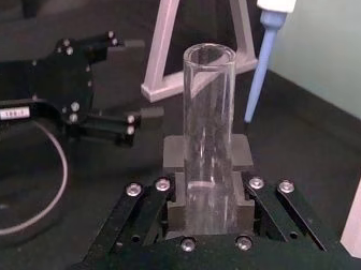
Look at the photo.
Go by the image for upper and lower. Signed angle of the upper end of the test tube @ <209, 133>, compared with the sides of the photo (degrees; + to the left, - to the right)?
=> 0
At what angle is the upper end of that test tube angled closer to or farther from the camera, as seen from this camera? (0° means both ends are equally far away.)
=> 33° closer to the camera.
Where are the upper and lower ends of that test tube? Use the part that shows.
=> <210, 43> and <209, 234>
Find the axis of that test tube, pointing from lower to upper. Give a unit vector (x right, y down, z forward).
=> [-0.01, -0.85, -0.53]
